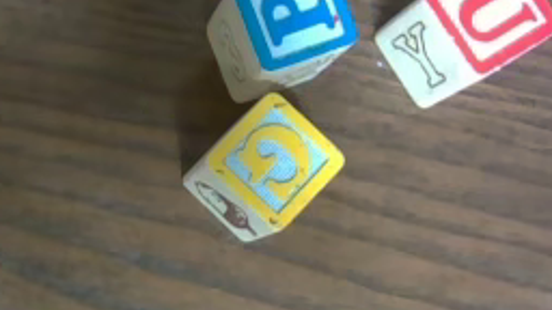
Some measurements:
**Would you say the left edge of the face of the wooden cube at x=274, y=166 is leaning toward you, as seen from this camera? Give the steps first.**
Normal (right, down, forward): [0.32, -0.21, -0.92]
Result: Yes

